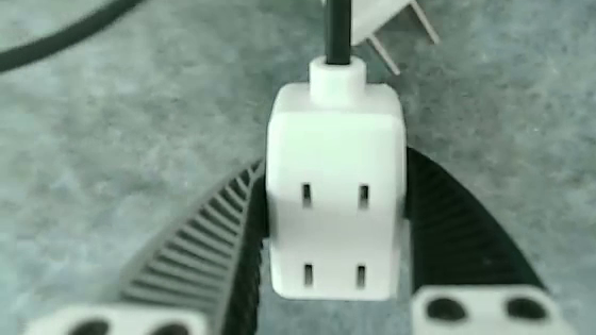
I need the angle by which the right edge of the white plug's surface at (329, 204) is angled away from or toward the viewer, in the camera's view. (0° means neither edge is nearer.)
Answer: Toward by 4°.
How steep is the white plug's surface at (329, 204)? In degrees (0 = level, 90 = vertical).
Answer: 4°.
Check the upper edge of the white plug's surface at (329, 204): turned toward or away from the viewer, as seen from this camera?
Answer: Toward.
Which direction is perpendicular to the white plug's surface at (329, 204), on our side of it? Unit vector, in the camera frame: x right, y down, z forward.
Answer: [-0.12, 0.48, -0.87]
